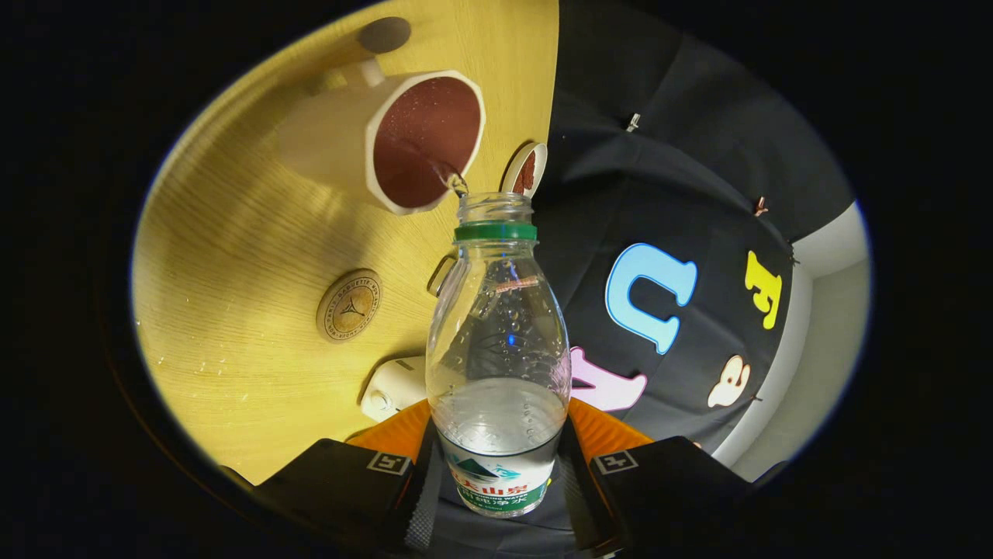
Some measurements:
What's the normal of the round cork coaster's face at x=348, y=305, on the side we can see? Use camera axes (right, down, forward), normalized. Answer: [0.92, 0.33, -0.21]
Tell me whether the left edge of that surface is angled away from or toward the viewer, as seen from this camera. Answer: toward
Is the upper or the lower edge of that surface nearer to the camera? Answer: upper
